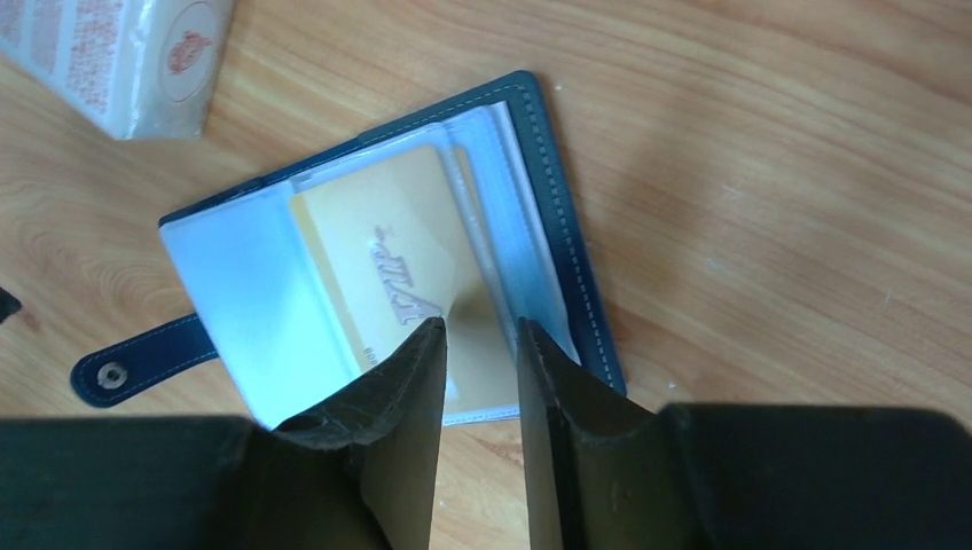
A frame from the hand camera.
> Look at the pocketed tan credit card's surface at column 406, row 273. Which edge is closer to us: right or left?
the right edge
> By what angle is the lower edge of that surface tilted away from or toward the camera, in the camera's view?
20 degrees away from the camera
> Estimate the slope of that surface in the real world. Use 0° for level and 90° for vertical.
3 degrees
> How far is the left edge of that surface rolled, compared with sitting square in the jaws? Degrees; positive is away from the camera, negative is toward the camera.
15
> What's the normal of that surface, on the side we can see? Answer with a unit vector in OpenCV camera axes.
(-0.26, 0.31, -0.91)
